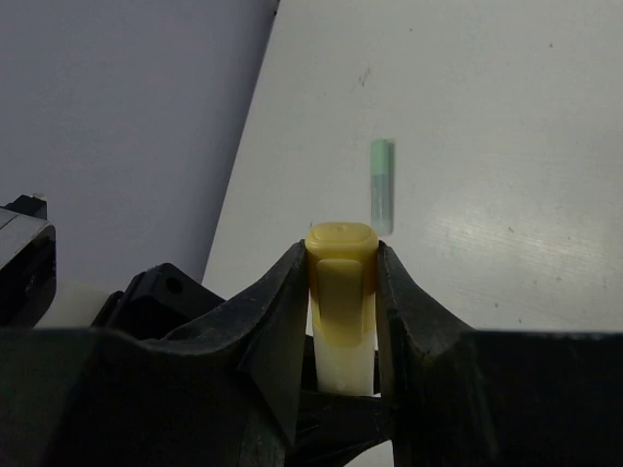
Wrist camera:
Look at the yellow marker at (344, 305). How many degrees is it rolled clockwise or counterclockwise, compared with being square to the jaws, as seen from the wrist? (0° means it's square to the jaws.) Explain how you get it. Ends: upper (341, 222); lower (346, 395)
Axis, lower to upper (right, down, forward): [-0.06, -0.80, -0.60]
Fingers: [0.07, -0.81, 0.58]
Result: 0 degrees.
